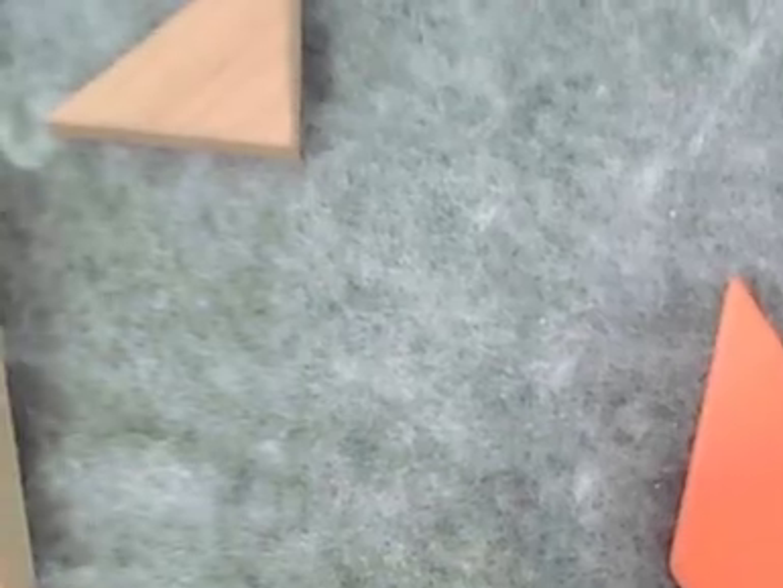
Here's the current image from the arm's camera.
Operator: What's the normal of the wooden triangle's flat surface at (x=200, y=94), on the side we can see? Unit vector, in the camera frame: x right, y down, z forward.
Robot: (-0.10, -0.16, -0.98)
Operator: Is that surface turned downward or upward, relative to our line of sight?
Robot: Up
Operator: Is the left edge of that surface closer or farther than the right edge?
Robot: Farther
